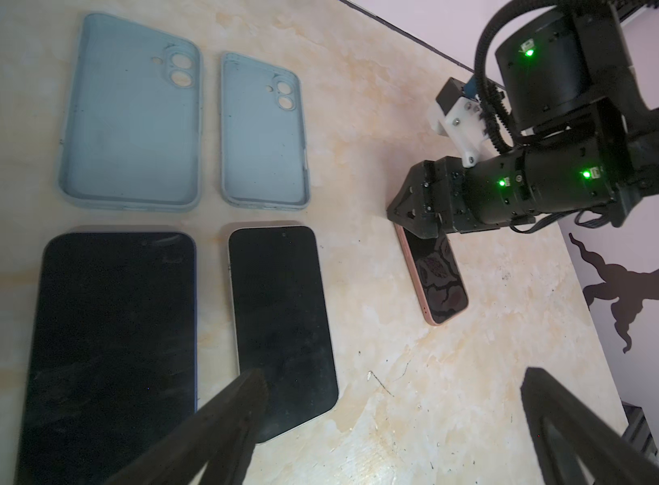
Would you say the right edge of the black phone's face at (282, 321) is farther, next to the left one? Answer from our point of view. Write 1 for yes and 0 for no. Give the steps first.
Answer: Normal (right, down, forward): (0.36, -0.27, -0.89)
Result: 1
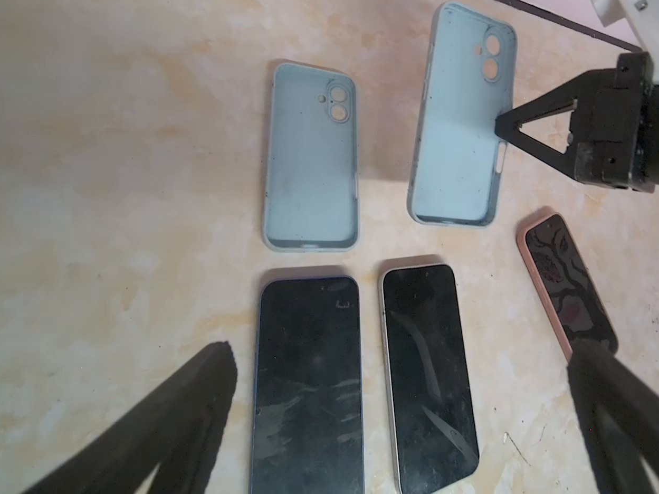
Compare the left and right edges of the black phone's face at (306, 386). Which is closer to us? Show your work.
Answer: Normal (right, down, forward): (0.26, -0.12, -0.96)
Result: The left edge.
